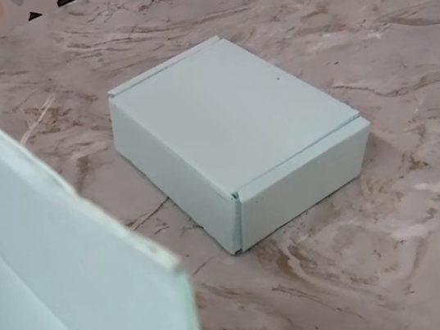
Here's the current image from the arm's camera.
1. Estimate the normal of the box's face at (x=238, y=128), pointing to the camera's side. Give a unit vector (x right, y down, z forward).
x=-0.12, y=-0.79, z=-0.60
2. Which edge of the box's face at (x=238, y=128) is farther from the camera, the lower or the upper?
upper
